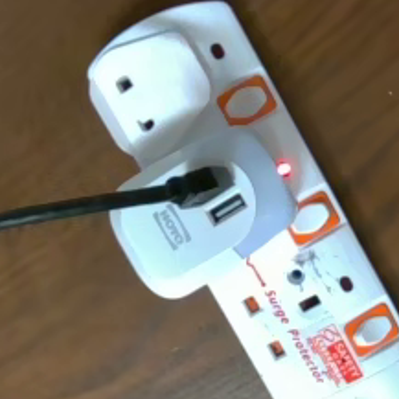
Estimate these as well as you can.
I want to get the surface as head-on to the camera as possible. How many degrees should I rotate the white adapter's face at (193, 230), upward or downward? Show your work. Normal (right, down, forward): [-0.20, 0.06, -0.98]
Result: Turn it 6 degrees upward.
